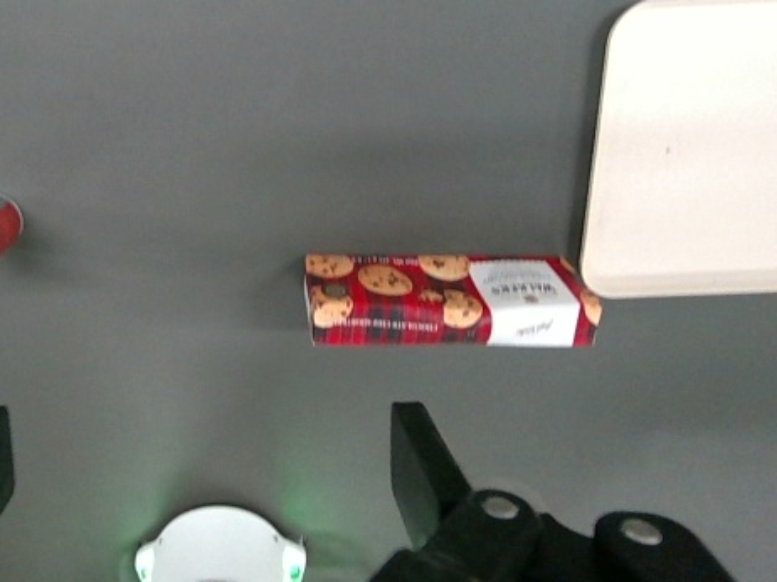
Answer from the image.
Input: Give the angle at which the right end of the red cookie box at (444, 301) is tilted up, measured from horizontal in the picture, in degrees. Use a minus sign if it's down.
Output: -1
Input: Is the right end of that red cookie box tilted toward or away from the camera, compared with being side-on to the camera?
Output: Away from the camera.
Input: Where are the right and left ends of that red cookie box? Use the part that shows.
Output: (600, 304) and (305, 298)
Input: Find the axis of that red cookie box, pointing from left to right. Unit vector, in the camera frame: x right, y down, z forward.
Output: x=0.98, y=0.00, z=0.20
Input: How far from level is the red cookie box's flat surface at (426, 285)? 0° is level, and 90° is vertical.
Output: 82 deg.
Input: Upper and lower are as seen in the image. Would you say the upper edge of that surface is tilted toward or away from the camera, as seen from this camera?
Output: Away from the camera.
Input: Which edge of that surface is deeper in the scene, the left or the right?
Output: The right edge.
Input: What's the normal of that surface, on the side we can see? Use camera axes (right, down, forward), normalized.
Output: x=0.11, y=-0.82, z=-0.56
